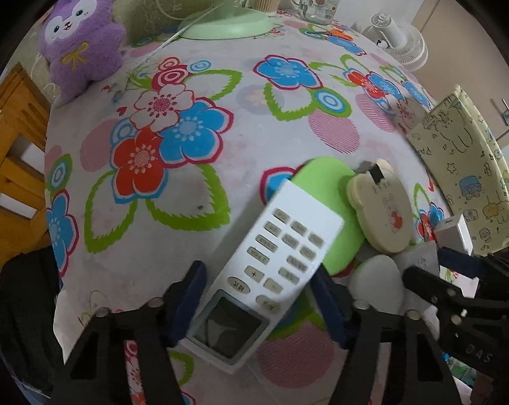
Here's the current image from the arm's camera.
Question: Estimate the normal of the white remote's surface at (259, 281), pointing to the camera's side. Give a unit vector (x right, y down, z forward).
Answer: [0.04, -0.33, -0.94]

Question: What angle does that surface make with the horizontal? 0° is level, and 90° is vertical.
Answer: 2 deg

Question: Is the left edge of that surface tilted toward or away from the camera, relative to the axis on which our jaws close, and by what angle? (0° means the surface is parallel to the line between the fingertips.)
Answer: Toward by 2 deg

